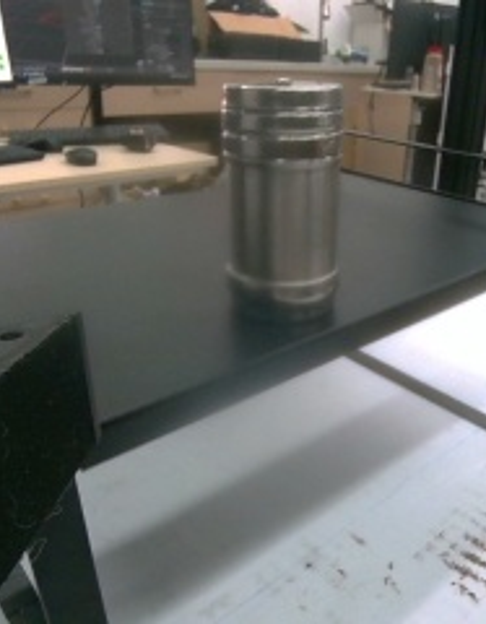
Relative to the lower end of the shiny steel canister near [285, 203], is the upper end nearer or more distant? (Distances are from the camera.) nearer
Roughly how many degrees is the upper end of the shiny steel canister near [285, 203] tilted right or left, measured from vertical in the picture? 1 degree right
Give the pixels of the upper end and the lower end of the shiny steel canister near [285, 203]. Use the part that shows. [286, 79] and [283, 319]
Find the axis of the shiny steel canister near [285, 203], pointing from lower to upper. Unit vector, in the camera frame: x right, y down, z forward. [-0.02, -0.91, -0.42]
